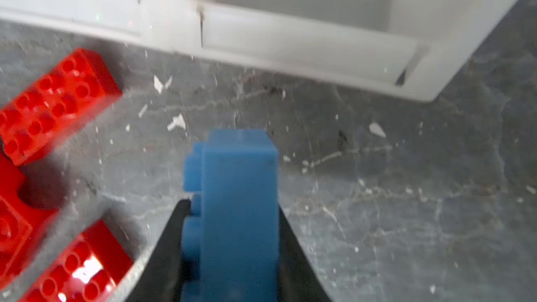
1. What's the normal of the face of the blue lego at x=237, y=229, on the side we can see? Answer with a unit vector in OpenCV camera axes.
x=0.16, y=0.21, z=-0.96
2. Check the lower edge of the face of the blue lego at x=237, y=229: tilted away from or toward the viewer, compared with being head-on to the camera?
away
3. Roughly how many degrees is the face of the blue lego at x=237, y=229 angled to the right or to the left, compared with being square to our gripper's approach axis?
right by 1 degree
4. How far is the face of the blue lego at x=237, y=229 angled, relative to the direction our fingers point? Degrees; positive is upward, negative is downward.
32
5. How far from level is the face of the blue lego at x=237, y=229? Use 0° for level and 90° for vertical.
9 degrees
